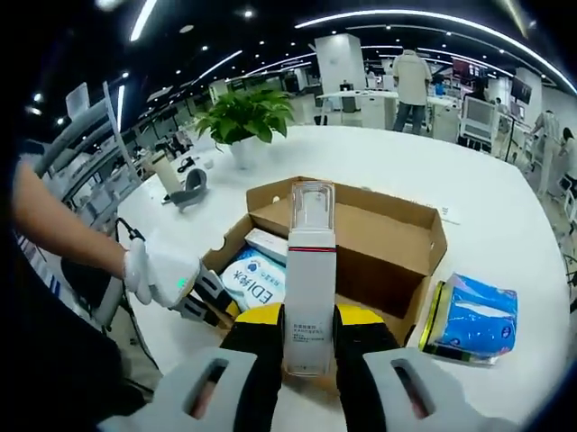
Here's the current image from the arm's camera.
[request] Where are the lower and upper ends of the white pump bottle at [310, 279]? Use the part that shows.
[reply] [304, 377] and [313, 180]
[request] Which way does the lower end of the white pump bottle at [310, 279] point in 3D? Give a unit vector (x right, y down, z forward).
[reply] (-0.06, 0.96, -0.27)
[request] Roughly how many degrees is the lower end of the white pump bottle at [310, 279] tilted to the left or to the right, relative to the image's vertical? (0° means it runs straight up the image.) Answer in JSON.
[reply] {"direction": "left", "degrees": 3}
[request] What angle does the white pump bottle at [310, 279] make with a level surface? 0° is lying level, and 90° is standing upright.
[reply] 33 degrees
